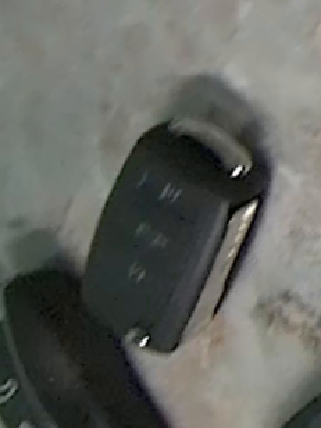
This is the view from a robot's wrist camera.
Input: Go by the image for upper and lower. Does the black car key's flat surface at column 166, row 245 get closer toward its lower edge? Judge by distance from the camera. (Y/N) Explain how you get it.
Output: Normal (right, down, forward): [-0.54, 0.41, -0.73]
Result: N
